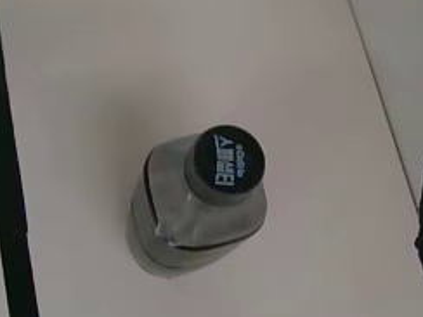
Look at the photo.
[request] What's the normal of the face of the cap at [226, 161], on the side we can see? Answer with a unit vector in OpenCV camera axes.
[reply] (0.23, -0.34, -0.91)
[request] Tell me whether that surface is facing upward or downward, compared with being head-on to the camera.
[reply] upward
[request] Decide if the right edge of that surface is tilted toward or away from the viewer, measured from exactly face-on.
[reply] away from the viewer
